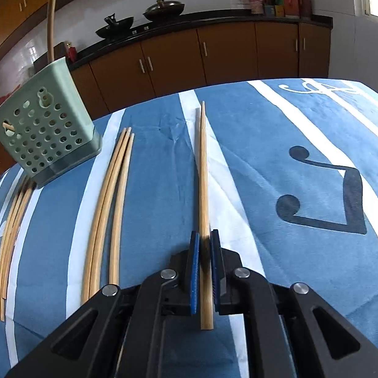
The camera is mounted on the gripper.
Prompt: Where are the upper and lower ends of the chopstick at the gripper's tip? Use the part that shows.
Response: [202, 101] and [206, 329]

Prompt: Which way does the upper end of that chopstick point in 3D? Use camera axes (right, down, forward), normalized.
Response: [0.04, -0.76, 0.65]

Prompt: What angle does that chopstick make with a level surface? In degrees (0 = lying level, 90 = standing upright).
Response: 1 degree

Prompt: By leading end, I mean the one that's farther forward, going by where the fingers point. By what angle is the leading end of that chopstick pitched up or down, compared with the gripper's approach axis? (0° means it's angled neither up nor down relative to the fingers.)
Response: 35 degrees up

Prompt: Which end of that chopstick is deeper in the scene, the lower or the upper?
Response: upper

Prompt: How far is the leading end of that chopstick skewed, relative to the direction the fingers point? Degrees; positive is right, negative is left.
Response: -1

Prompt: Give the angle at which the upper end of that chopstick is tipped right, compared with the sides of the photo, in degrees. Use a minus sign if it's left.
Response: -1

